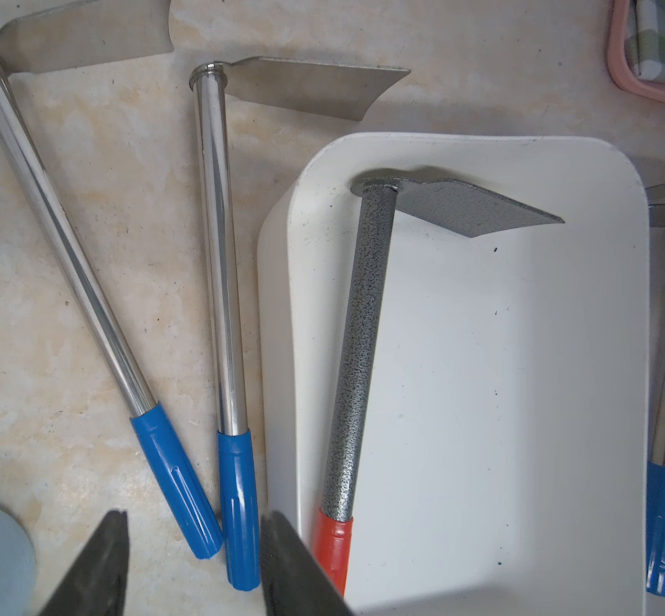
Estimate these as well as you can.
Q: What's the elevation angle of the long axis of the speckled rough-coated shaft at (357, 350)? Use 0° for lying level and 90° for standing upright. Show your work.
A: Ends: upper (380, 182); lower (334, 519)
Axis, lower to upper (right, down, forward): [0.12, -0.99, -0.01]
Up: [0.52, 0.00, -0.85]
Result: 4°
